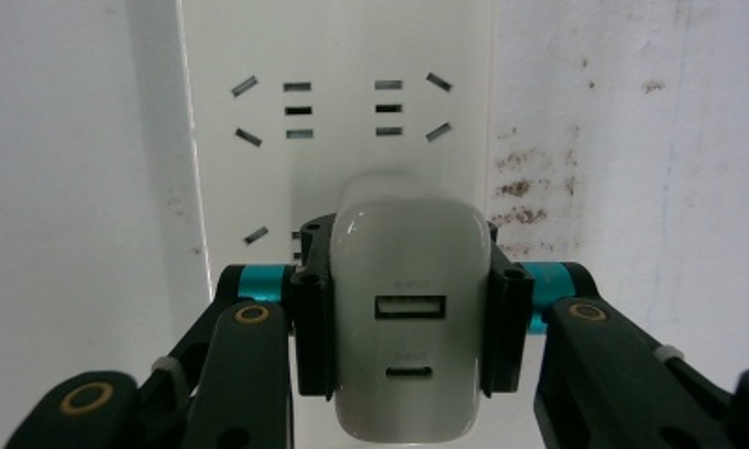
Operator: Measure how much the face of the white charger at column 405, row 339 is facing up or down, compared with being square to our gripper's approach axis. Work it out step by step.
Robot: Normal (right, down, forward): x=0.06, y=0.23, z=-0.97
Fingers: x=-0.06, y=-0.31, z=0.95
Result: 5 degrees up
